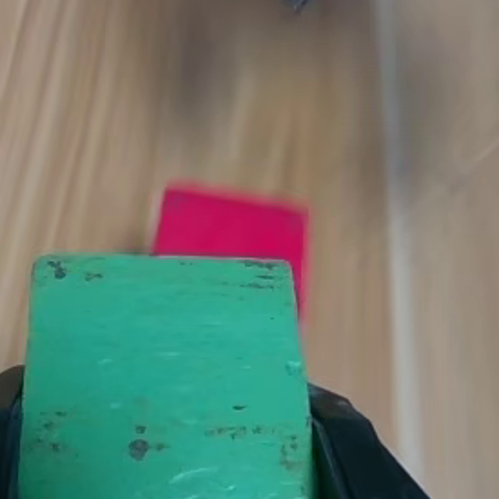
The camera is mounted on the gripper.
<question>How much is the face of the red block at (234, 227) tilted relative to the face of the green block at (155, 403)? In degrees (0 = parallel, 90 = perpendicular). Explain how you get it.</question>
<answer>Normal (right, down, forward): (0.18, -0.56, -0.81)
Other normal: (0.15, -0.60, -0.78)
Result: 3 degrees</answer>
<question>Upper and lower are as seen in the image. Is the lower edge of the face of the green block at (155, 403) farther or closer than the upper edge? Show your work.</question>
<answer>Normal (right, down, forward): (0.15, -0.60, -0.78)
Result: closer</answer>
